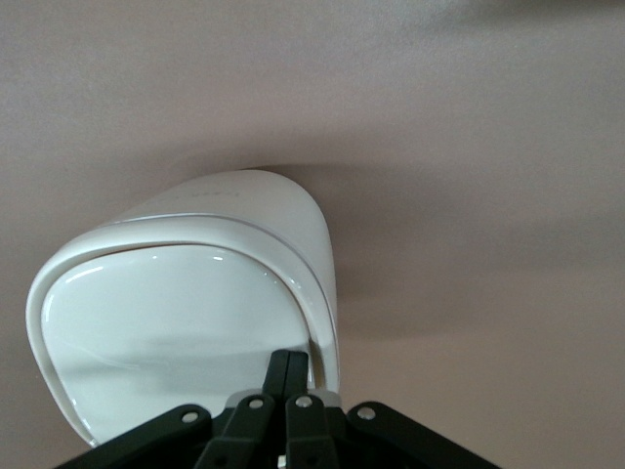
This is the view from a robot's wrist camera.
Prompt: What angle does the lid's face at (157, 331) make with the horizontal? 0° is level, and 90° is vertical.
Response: 2°

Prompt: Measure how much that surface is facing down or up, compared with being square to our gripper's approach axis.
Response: 13° down

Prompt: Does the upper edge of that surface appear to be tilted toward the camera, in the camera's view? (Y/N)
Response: Y

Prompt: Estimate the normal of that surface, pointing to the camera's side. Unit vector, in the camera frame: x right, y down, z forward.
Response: x=-0.05, y=0.34, z=-0.94

